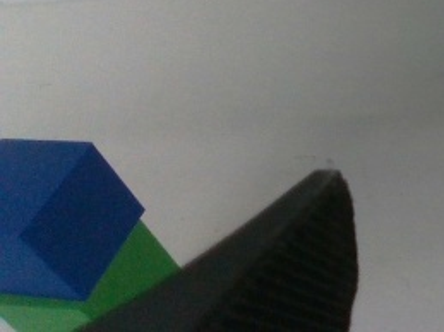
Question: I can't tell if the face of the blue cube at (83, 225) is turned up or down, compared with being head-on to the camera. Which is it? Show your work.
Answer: Normal (right, down, forward): [0.76, 0.11, -0.64]
Result: Down

